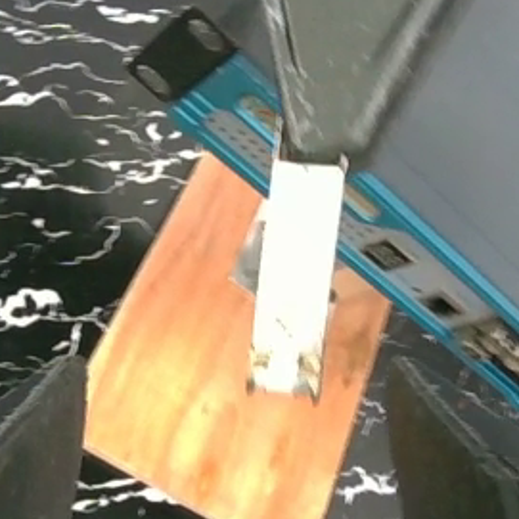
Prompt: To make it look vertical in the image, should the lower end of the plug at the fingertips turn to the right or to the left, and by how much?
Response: turn it right by 7 degrees

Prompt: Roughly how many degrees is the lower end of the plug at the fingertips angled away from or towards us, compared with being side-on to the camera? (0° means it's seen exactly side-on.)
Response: 0 degrees

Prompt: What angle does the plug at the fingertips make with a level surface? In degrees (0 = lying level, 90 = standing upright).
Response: 20 degrees

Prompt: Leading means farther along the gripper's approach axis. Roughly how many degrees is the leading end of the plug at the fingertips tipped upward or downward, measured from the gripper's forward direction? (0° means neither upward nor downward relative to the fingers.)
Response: up by 41 degrees

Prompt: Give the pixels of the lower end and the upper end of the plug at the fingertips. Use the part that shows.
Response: (281, 393) and (312, 150)

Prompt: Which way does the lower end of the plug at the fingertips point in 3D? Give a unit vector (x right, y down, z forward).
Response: x=-0.12, y=0.99, z=-0.01

